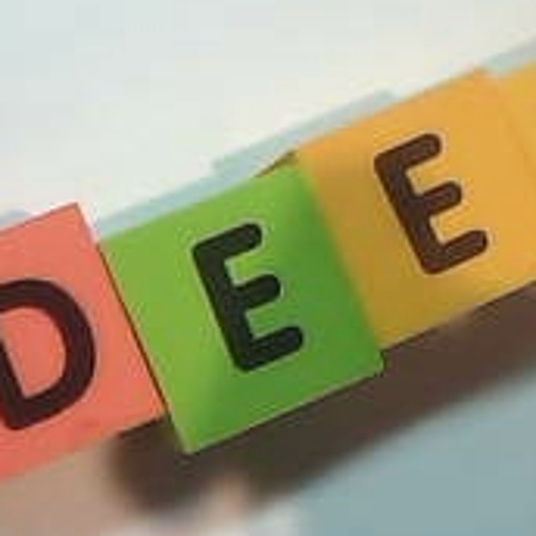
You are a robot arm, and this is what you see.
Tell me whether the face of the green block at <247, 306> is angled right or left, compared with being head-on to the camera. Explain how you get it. Normal (right, down, forward): [0.21, -0.07, -0.98]
Result: Right.
